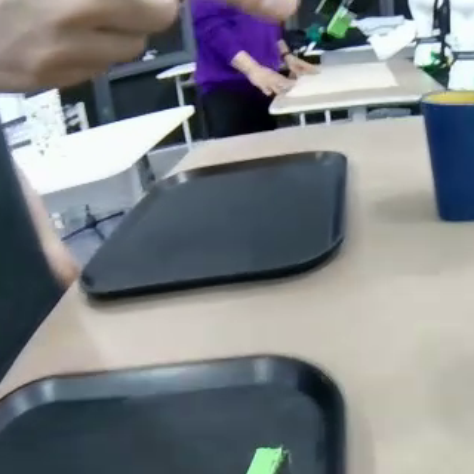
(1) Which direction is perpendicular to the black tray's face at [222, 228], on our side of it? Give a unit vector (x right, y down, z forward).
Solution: [-0.21, -0.90, -0.38]
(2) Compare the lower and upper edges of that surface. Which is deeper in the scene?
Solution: The upper edge
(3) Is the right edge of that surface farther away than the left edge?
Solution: Nope
